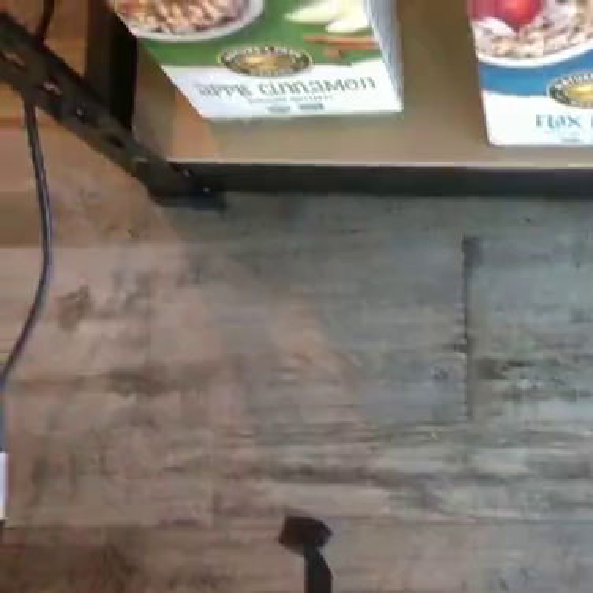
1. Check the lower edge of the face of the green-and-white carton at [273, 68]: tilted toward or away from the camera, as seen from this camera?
Away from the camera
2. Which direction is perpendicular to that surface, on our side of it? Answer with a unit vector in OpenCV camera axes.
(0.00, 0.98, -0.22)
